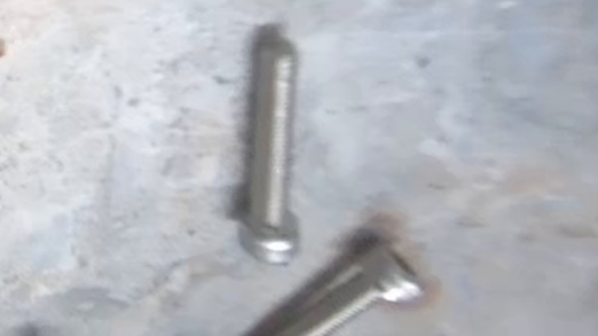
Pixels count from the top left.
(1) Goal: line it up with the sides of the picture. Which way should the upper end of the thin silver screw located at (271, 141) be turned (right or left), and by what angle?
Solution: turn it 3 degrees left
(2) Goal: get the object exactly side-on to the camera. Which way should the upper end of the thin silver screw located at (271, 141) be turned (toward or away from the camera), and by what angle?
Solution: turn it 38 degrees away from the camera
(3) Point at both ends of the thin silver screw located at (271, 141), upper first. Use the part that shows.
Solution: (276, 25) and (265, 263)
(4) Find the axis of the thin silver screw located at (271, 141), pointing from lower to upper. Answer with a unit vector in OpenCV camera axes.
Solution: (0.11, -0.78, -0.62)
